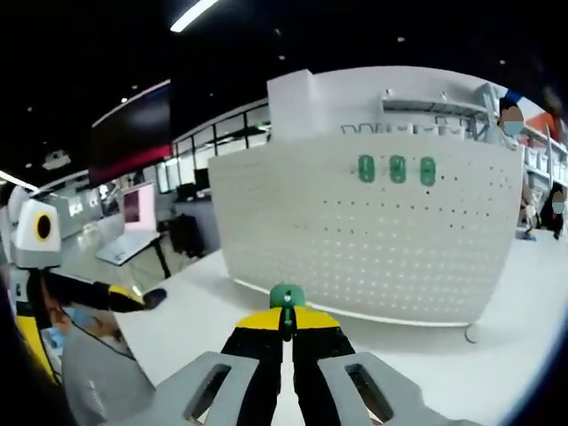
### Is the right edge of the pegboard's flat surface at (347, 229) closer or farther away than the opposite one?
closer

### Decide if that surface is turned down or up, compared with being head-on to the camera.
down

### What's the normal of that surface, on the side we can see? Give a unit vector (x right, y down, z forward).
x=-0.52, y=0.27, z=-0.81

